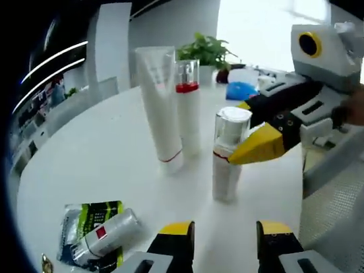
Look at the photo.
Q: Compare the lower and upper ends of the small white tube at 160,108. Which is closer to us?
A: the upper end
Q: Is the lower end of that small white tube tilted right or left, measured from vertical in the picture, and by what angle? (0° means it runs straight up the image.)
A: 10° right
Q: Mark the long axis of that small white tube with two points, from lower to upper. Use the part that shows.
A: 175,172 and 154,44
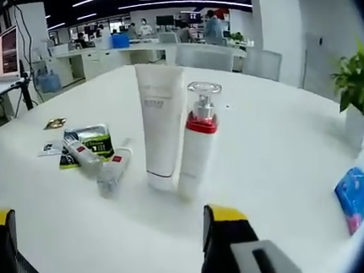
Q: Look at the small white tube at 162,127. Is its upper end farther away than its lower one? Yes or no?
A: no
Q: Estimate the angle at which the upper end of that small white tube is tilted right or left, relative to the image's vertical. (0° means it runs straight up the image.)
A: 1° right
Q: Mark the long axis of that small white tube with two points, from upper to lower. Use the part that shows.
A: 160,63 and 158,190
